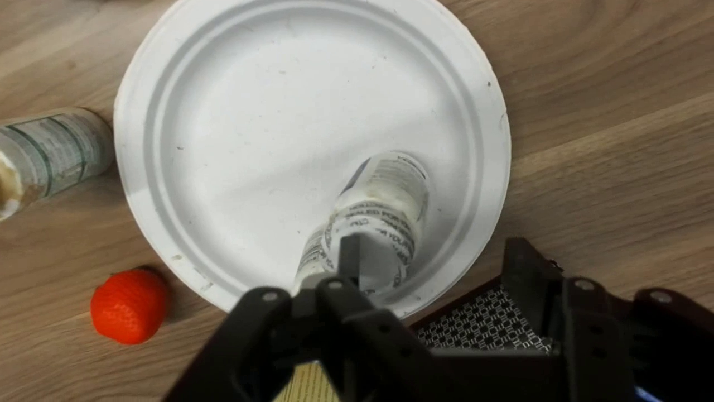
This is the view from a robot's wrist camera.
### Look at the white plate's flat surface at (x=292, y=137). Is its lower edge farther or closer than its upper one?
farther

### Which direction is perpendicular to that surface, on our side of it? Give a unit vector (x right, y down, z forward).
[-0.04, 0.38, -0.92]

